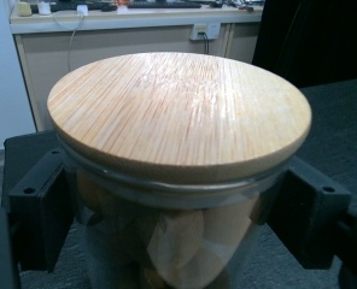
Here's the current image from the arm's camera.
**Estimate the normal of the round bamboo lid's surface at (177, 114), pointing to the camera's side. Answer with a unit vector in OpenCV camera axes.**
x=0.09, y=-0.80, z=-0.60

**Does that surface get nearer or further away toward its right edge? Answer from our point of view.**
Further away.

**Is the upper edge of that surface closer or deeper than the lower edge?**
Deeper.

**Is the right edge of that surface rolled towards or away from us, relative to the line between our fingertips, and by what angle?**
0 degrees.

